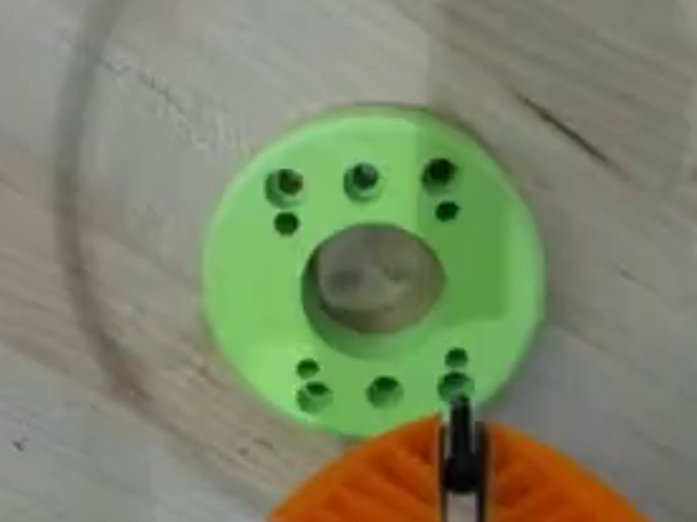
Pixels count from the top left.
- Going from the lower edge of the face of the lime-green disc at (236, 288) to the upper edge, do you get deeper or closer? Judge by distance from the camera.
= closer
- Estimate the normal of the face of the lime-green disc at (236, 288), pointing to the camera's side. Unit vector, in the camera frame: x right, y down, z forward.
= (-0.06, 0.30, -0.95)
